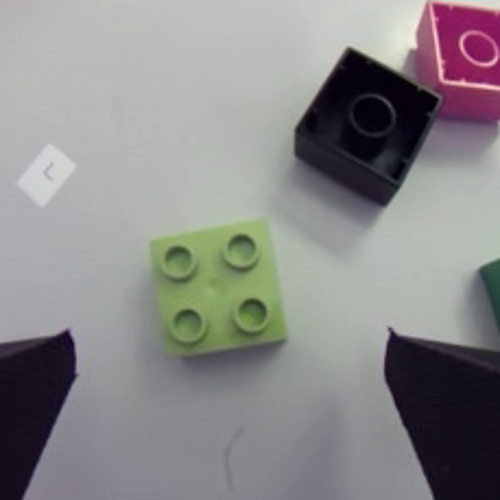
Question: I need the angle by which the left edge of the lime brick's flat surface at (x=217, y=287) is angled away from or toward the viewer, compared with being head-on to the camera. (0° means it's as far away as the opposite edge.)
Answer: away from the viewer by 7 degrees

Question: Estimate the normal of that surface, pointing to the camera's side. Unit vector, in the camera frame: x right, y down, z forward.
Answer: (-0.05, -0.17, -0.98)

